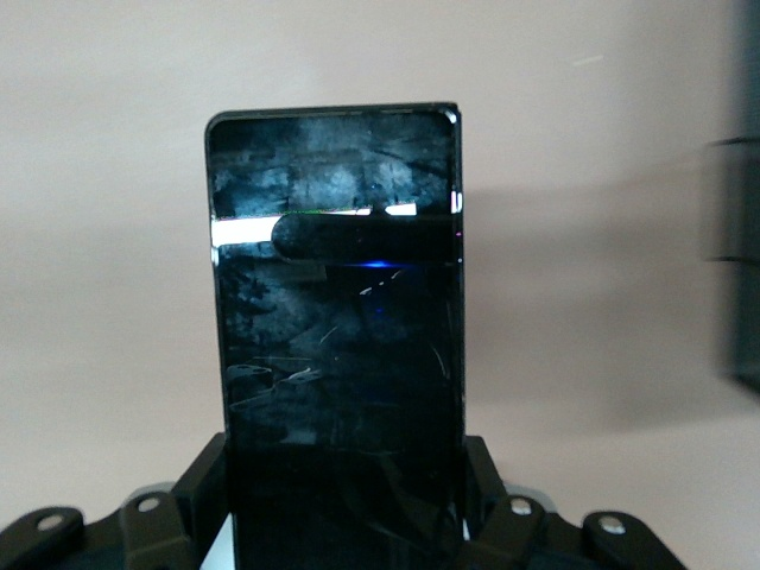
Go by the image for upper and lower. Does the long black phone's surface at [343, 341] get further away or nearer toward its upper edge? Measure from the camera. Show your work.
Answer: Normal (right, down, forward): [-0.05, 0.09, -0.99]
Result: Nearer.
